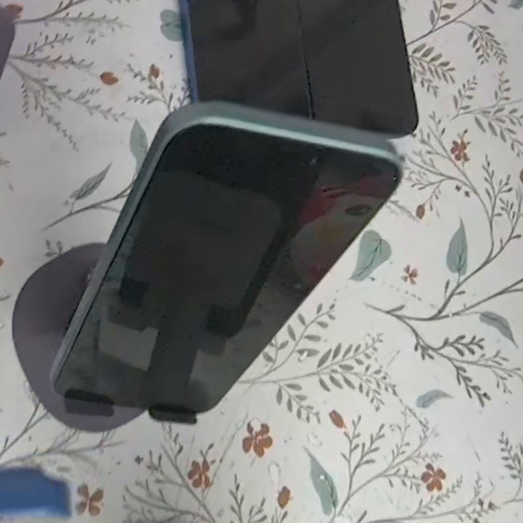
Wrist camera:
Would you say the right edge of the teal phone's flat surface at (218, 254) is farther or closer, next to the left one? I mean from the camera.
Farther.
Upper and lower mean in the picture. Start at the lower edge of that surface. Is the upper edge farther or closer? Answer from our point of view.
Closer.
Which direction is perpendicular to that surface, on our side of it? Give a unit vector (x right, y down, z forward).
[0.17, 0.79, -0.59]
